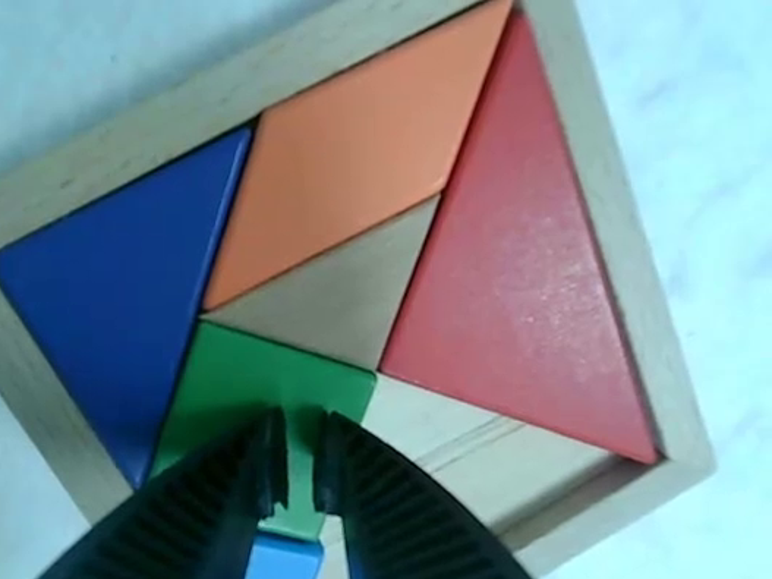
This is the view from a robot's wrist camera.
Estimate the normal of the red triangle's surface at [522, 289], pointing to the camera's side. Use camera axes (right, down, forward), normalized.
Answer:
x=0.33, y=0.13, z=-0.94
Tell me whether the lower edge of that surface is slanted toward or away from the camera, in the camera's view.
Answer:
Away from the camera.
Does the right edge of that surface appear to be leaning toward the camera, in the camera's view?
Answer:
No.
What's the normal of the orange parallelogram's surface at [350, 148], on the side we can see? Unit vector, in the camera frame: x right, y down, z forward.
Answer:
x=0.32, y=0.12, z=-0.94
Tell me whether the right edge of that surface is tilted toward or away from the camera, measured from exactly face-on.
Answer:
Away from the camera.
